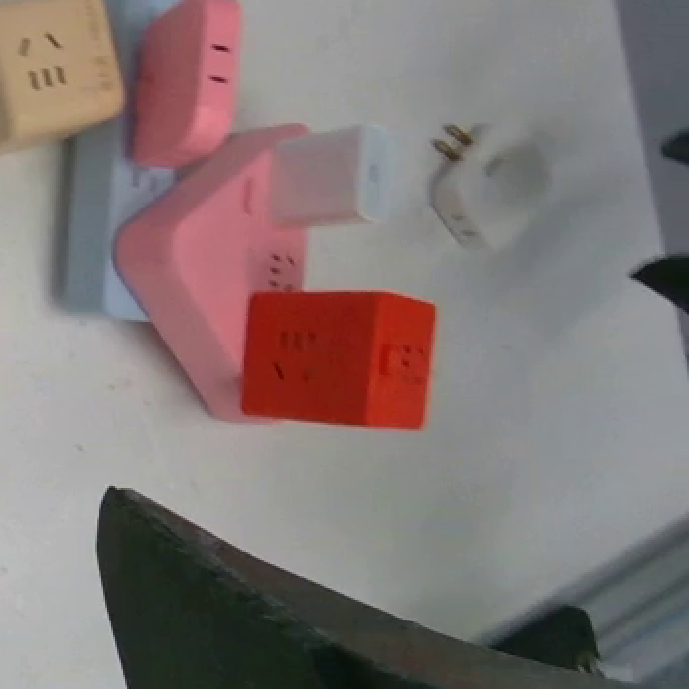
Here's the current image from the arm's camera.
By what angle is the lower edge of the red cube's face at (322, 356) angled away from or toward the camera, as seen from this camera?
5 deg toward the camera
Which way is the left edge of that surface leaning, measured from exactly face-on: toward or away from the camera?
Away from the camera
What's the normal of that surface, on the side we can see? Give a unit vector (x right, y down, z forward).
[-0.40, -0.09, -0.91]
